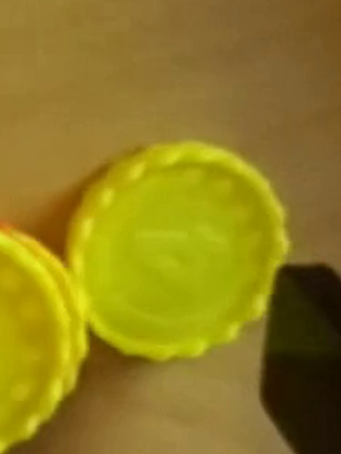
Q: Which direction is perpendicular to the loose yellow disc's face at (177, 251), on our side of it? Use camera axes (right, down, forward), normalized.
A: [0.37, 0.34, -0.86]
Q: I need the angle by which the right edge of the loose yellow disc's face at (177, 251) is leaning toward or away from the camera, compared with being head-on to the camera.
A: 24 degrees away
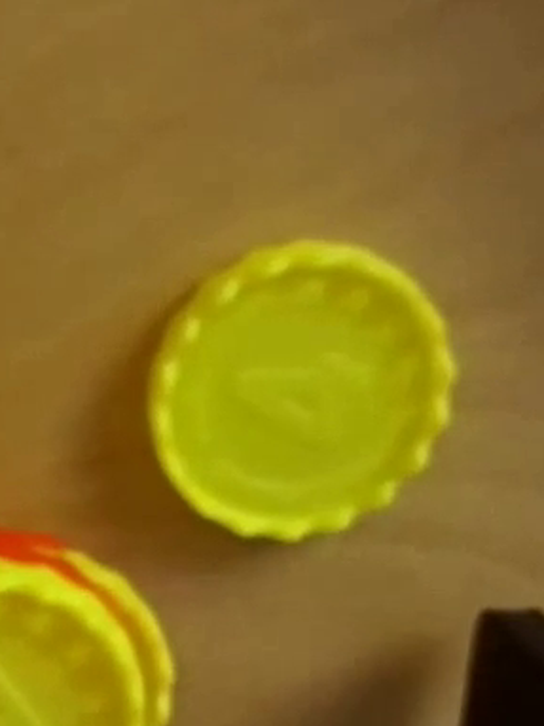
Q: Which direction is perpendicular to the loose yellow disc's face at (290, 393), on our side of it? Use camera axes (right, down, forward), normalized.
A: [0.30, 0.33, -0.90]
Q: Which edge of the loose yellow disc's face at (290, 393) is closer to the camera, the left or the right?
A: left
